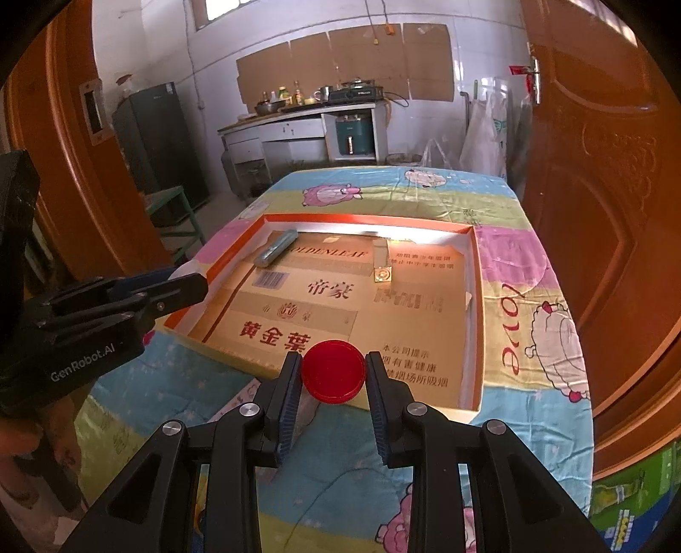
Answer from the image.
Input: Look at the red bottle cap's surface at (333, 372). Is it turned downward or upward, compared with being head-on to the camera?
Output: up
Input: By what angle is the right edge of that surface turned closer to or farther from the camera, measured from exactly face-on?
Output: 5 deg closer
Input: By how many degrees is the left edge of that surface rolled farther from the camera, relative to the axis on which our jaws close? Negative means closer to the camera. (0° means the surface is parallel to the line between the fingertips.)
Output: 5
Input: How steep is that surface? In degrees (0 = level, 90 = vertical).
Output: 13 deg
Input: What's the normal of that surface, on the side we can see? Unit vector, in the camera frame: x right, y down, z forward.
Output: (-0.07, -0.60, -0.80)
